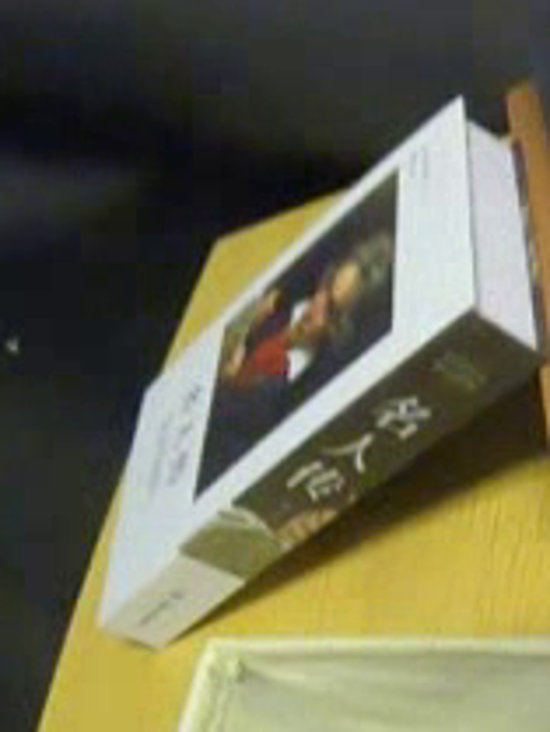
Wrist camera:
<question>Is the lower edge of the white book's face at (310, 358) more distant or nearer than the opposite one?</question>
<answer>Nearer.</answer>
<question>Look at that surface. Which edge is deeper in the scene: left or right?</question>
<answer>Left.</answer>
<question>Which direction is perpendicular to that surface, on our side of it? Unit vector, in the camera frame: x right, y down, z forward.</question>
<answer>(-0.83, -0.45, -0.35)</answer>
